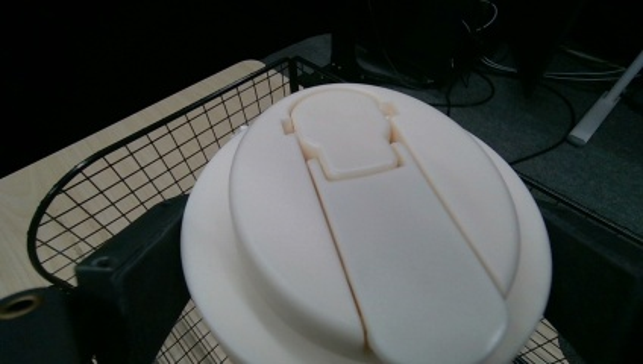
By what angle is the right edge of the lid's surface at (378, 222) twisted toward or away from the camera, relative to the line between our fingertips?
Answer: Away by 2°
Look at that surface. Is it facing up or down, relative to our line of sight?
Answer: Up
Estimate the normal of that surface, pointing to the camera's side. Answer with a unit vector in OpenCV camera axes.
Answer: (0.04, -0.59, -0.81)
